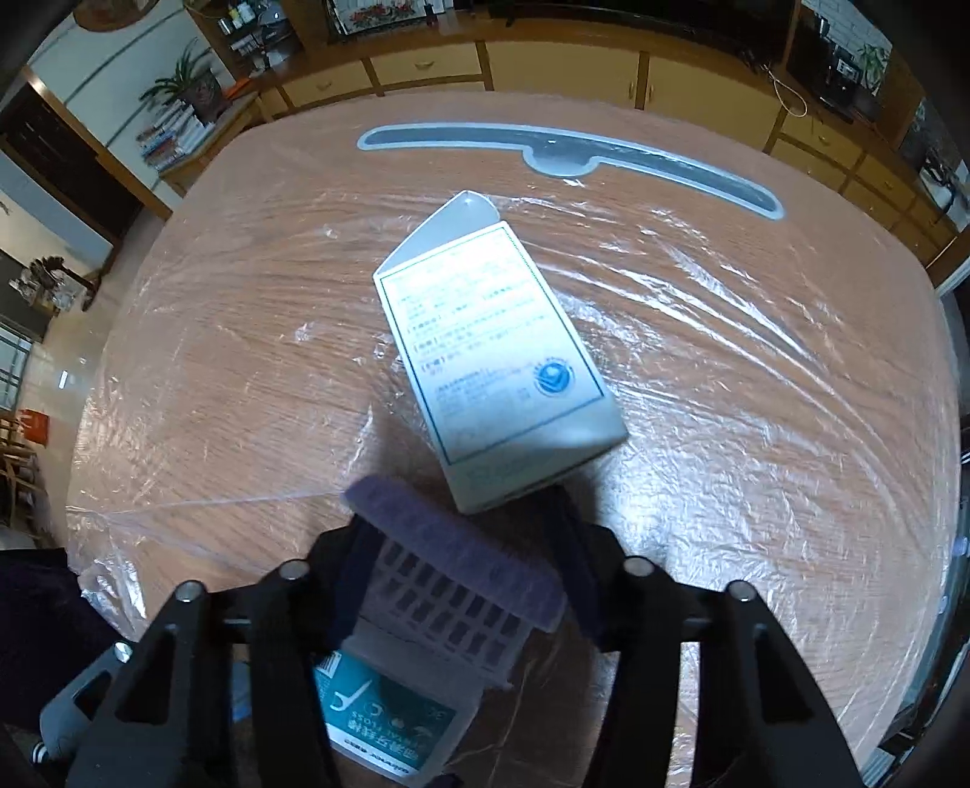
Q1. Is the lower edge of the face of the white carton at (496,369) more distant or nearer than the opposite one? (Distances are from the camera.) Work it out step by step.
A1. Normal (right, down, forward): (-0.13, -0.27, -0.95)
Result: Nearer.

